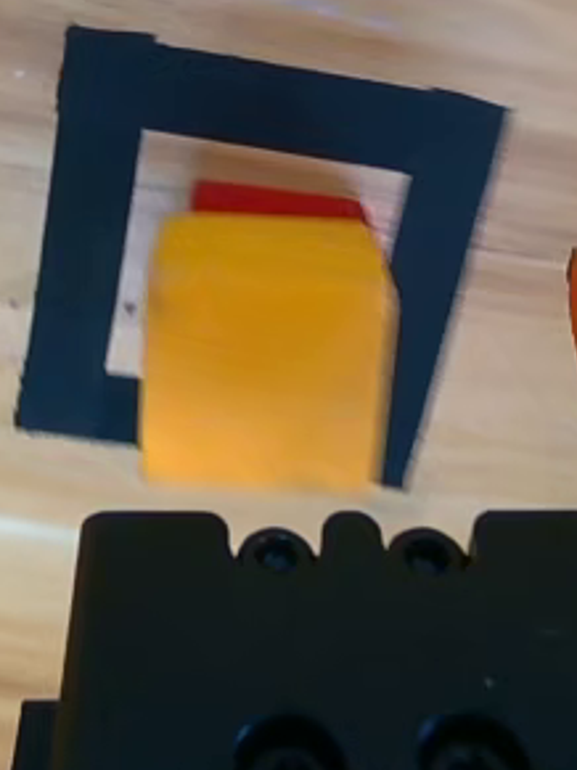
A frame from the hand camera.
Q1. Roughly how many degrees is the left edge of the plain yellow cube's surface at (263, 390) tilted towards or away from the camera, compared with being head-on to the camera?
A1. 0 degrees

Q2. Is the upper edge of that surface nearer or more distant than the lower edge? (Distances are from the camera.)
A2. nearer

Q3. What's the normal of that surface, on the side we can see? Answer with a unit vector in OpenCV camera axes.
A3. x=0.03, y=0.43, z=-0.90

